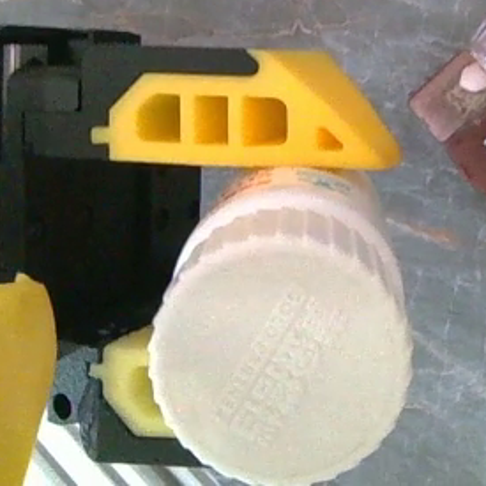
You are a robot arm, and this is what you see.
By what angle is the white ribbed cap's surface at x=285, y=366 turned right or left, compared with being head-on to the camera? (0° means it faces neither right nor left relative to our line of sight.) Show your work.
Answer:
Normal (right, down, forward): x=-0.17, y=0.30, z=-0.94
Result: 7 deg left
